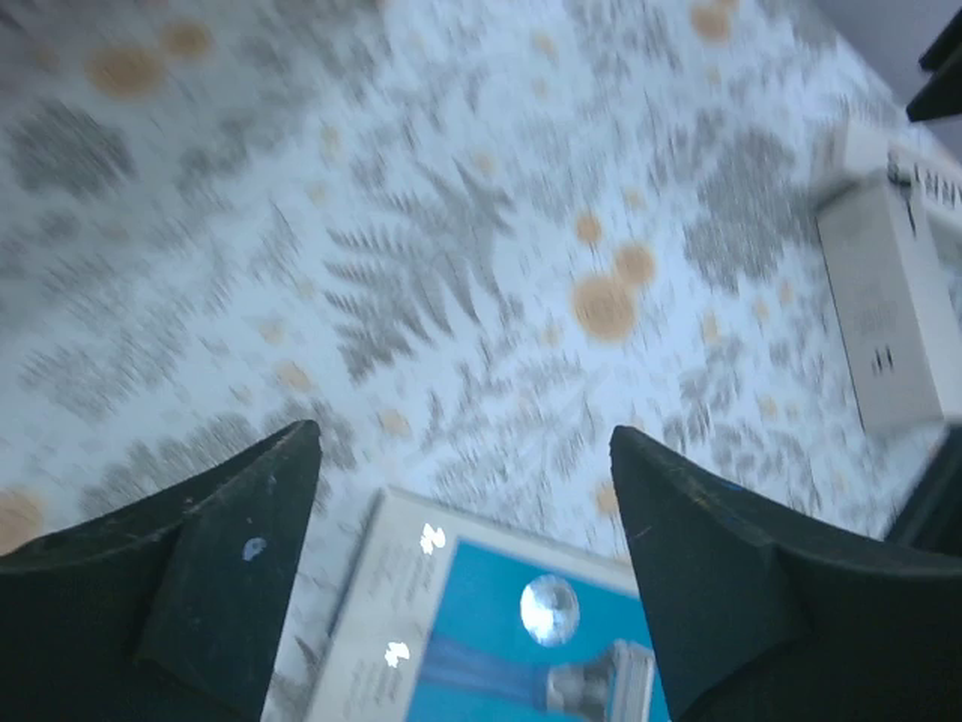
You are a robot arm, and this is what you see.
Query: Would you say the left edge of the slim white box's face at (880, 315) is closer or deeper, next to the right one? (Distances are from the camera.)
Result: Deeper.
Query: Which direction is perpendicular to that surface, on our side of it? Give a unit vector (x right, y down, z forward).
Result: x=-0.97, y=0.00, z=-0.25
